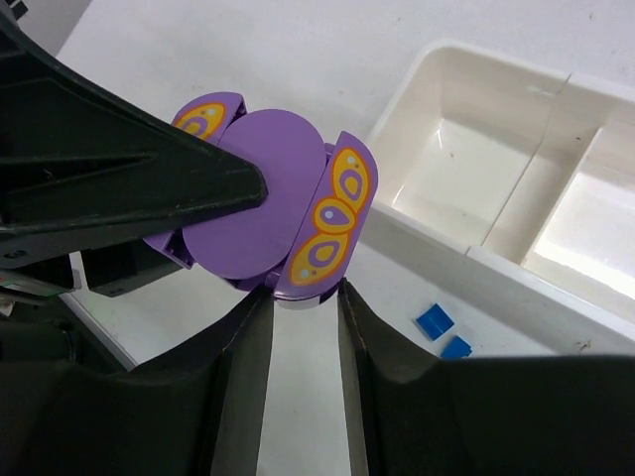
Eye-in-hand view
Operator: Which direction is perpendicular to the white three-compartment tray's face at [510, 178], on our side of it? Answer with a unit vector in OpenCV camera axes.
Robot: (-0.37, -0.19, -0.91)
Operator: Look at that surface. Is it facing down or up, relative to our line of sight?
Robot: Up.
